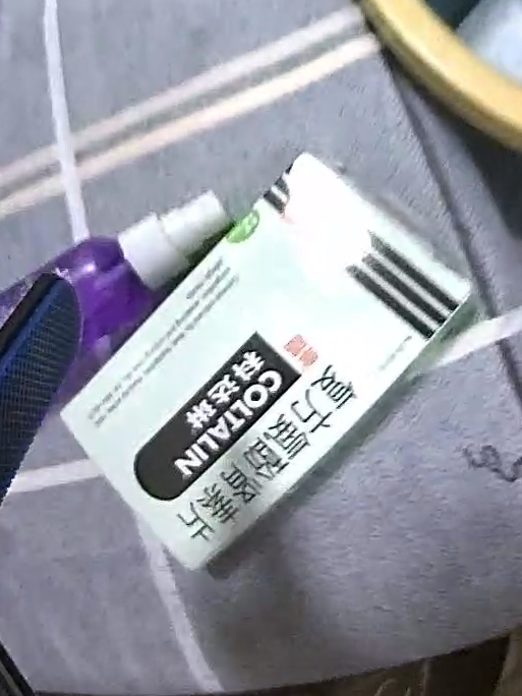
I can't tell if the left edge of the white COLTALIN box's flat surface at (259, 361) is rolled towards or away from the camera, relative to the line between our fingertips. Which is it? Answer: away
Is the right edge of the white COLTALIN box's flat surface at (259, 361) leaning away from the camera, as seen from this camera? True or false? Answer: false
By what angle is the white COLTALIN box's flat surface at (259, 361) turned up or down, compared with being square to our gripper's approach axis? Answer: 41 deg up
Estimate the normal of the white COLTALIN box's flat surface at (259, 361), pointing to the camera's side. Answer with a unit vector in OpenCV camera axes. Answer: [-0.27, -0.07, -0.96]
